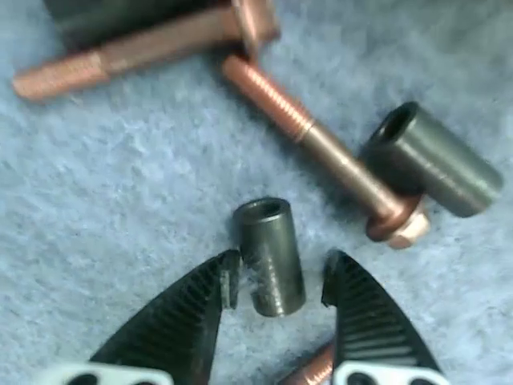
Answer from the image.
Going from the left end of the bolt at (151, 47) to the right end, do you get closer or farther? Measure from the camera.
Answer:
closer
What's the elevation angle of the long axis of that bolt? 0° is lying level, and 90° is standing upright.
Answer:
6°
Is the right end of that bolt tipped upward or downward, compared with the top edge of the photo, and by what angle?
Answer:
up by 17°
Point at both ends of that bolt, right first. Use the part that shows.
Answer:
(275, 11) and (15, 89)
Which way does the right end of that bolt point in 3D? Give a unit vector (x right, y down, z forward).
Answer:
[0.96, -0.19, -0.21]
